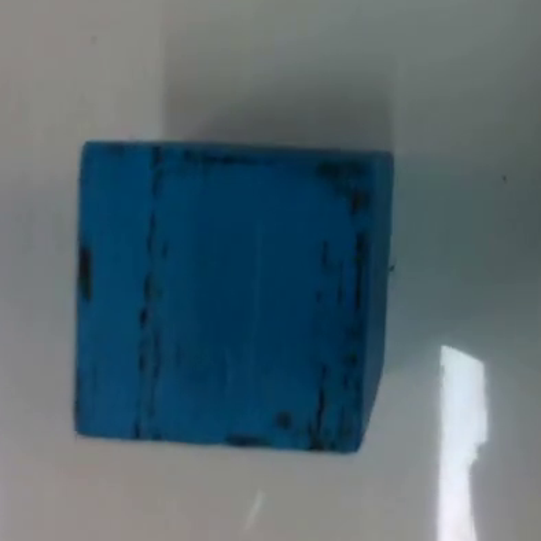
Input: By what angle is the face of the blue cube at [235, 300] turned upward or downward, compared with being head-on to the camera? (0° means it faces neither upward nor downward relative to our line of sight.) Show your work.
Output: Normal (right, down, forward): [-0.23, 0.11, -0.97]
Result: 9° downward.
